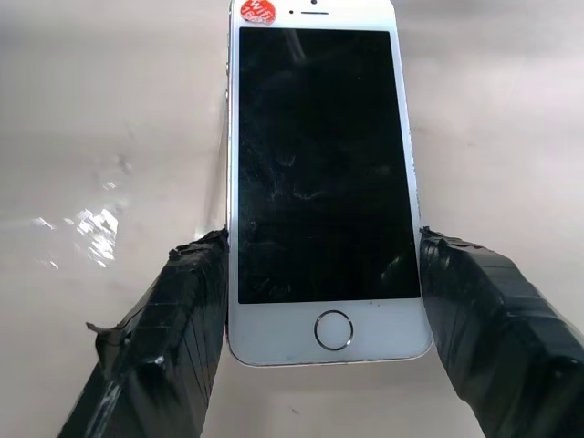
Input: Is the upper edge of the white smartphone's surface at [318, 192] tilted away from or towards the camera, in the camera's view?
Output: Away
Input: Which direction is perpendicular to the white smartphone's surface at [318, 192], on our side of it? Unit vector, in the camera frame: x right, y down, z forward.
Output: x=0.07, y=-0.24, z=-0.97
